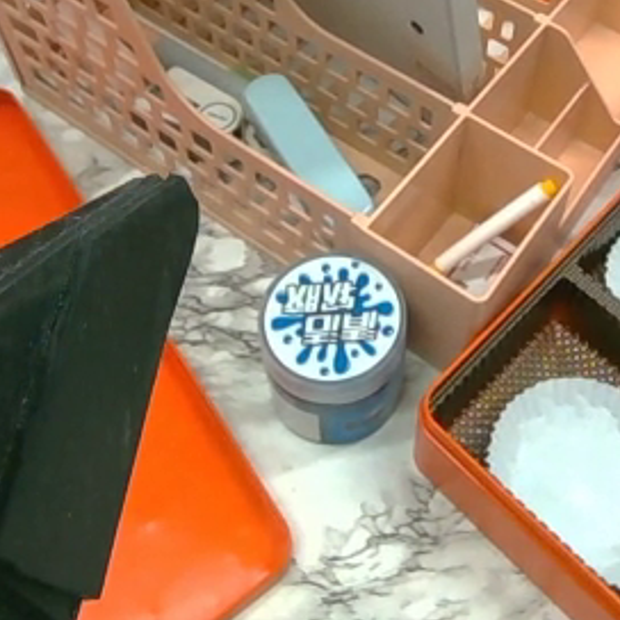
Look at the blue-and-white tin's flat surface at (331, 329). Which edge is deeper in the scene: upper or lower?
the upper edge
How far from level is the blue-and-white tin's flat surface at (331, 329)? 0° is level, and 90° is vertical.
4 deg
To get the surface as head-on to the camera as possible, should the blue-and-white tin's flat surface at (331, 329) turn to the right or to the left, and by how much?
turn it to the right by 5 deg
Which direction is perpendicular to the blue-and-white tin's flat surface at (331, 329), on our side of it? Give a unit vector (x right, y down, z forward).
[-0.10, -0.41, -0.90]
